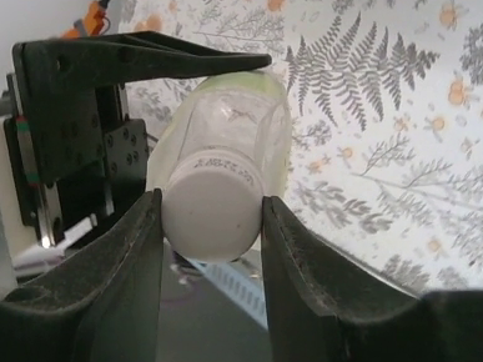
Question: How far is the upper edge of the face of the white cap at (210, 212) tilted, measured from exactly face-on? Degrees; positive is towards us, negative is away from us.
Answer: 20

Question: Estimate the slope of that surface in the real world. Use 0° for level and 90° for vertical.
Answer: 49 deg

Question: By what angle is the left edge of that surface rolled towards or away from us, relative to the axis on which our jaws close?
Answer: 2 deg away

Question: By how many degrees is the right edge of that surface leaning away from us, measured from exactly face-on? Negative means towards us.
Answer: -4

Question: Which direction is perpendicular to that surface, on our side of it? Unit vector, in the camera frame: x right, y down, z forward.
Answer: x=0.00, y=0.28, z=-0.96

